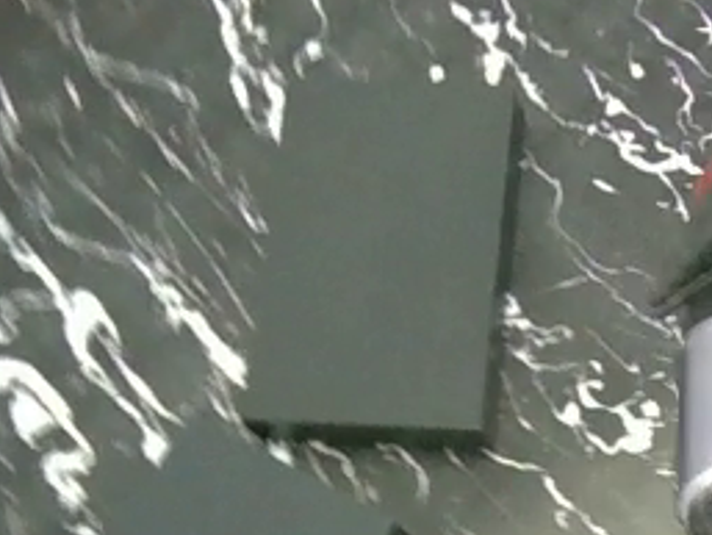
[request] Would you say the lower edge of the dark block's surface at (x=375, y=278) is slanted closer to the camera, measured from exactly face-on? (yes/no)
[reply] Yes
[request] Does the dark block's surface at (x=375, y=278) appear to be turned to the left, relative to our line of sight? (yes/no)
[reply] Yes
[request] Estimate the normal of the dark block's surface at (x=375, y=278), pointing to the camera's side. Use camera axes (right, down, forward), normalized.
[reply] (-0.29, -0.47, -0.83)
